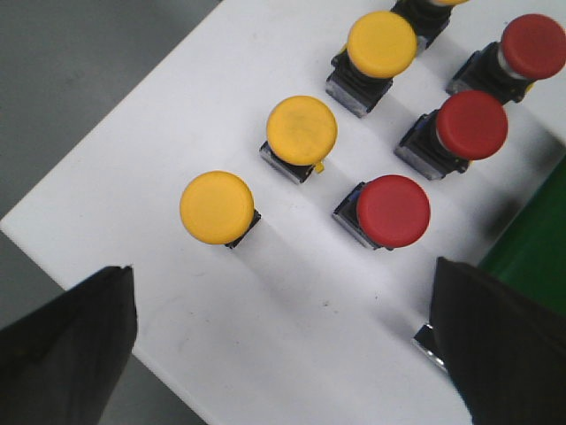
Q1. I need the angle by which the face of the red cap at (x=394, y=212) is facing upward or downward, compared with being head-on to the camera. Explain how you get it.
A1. Normal (right, down, forward): (0.03, -0.09, -1.00)
Result: Up by 6 degrees

